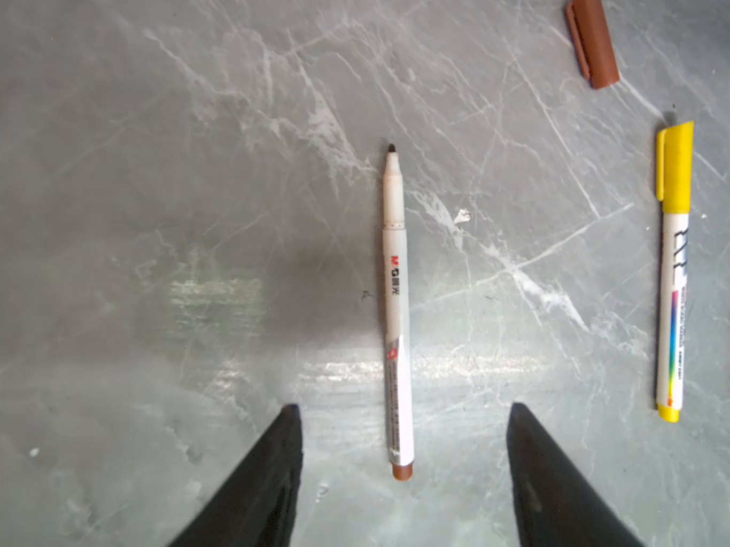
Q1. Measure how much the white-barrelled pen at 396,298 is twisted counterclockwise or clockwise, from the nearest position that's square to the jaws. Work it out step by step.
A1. Ends: upper 391,144; lower 401,480
Axis, lower to upper (right, down, forward): [-0.04, -0.98, -0.18]
Fingers: [0.09, -0.57, 0.82]
Result: 2° counterclockwise

